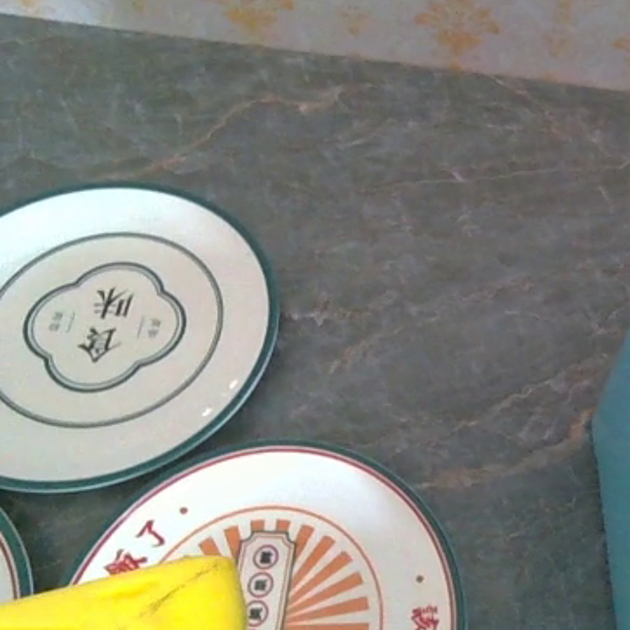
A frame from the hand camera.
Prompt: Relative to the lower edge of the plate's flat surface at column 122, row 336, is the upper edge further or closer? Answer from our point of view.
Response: further

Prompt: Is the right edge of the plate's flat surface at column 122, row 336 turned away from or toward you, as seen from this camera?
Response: toward

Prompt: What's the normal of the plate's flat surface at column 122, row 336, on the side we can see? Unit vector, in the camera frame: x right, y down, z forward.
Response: x=-0.13, y=-0.47, z=-0.87

